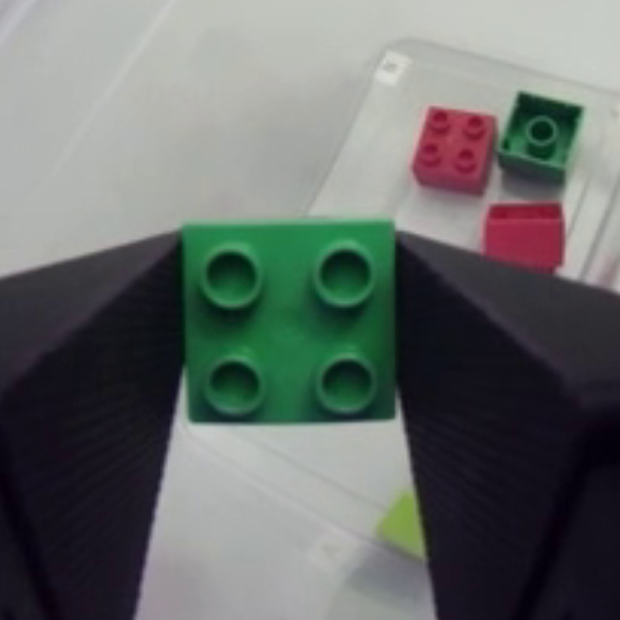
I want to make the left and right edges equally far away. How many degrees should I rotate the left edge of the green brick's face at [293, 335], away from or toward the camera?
turn it 1 degree toward the camera
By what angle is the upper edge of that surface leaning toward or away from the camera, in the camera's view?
9 degrees toward
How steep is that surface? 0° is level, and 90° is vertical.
27 degrees
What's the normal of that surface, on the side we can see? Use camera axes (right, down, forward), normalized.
x=0.01, y=0.13, z=-0.99
